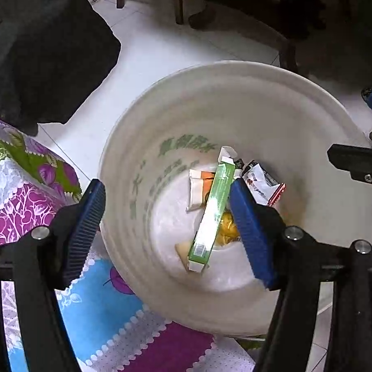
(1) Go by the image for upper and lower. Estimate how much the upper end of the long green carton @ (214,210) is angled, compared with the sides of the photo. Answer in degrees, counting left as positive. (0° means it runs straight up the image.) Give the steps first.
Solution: Ends: upper (230,146); lower (195,273)
Result: -15
